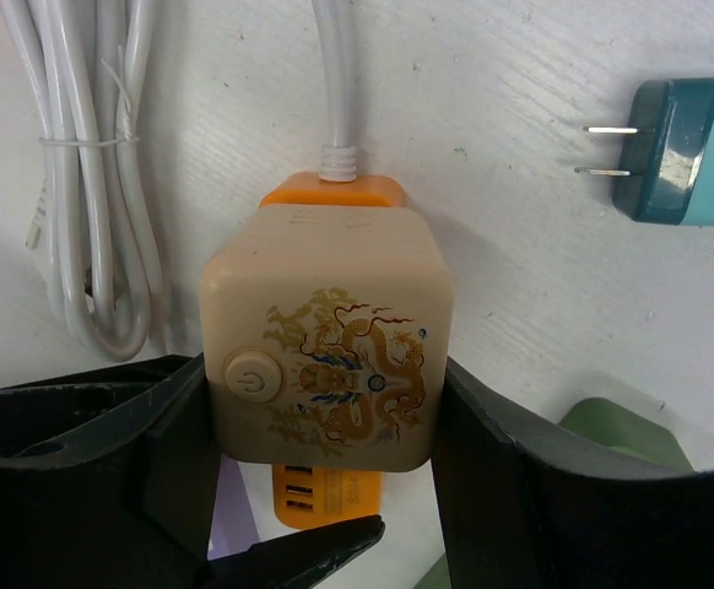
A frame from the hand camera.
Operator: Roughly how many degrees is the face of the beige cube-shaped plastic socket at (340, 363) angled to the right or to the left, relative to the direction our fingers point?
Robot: 1 degree to the left
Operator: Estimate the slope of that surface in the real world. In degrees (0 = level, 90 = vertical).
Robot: 13 degrees
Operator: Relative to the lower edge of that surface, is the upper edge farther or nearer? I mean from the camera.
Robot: nearer
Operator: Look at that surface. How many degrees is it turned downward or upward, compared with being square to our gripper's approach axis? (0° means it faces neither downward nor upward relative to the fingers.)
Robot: 31 degrees upward
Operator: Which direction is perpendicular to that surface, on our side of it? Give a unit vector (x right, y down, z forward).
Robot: [0.03, 0.31, -0.95]
